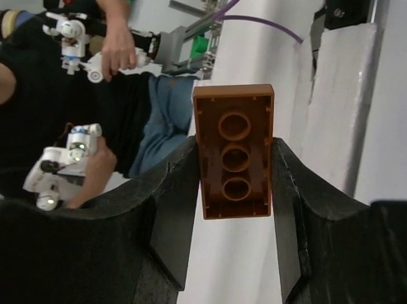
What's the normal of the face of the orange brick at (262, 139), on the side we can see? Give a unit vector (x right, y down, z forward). (-0.03, 0.53, -0.84)
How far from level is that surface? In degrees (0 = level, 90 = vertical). 76°.
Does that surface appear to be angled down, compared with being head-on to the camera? Yep.
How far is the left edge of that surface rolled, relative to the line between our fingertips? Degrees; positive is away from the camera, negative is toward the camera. -6
